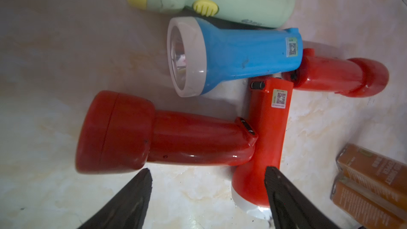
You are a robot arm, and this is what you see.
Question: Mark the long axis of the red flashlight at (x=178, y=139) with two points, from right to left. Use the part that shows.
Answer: (x=258, y=145) and (x=80, y=131)

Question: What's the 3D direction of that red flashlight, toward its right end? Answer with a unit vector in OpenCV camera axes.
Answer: [0.86, 0.15, 0.49]

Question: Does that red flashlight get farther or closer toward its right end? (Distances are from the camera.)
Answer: Farther

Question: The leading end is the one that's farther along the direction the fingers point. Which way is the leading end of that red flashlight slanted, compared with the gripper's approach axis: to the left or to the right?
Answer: Right

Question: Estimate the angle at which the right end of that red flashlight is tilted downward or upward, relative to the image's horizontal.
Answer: Down by 4 degrees

